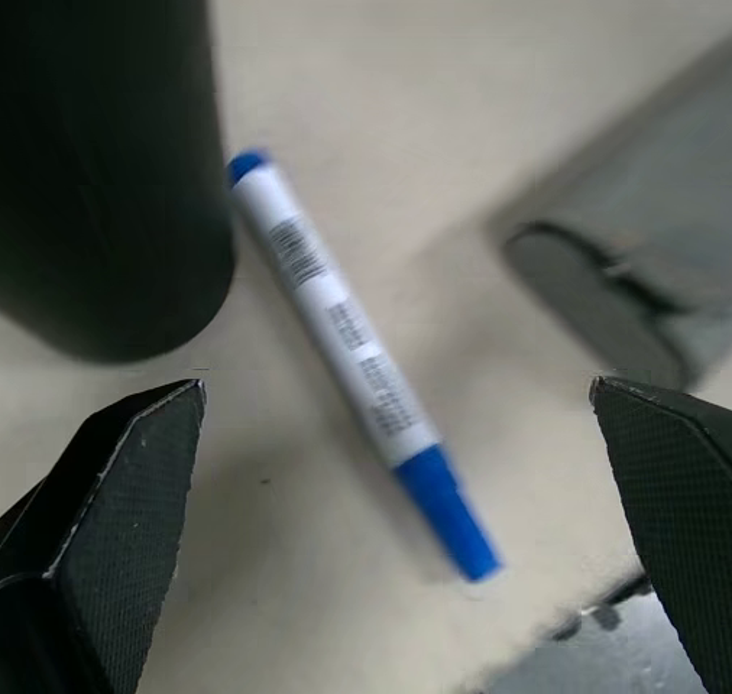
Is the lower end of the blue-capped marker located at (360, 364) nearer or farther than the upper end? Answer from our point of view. Nearer.
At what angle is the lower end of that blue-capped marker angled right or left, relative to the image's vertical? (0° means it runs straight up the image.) Right by 30°.
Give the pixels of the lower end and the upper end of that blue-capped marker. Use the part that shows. (486, 579) and (238, 154)
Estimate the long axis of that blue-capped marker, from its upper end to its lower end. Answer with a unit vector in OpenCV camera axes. x=0.49, y=0.83, z=-0.28
